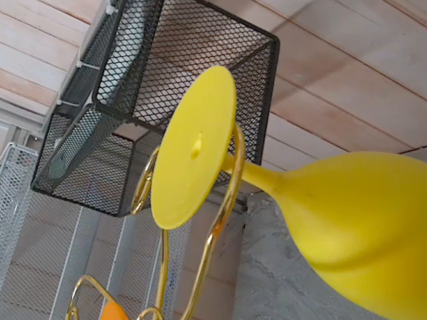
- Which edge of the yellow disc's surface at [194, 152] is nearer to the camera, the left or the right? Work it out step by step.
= Normal (right, down, forward): x=-0.81, y=-0.34, z=-0.47
Result: right
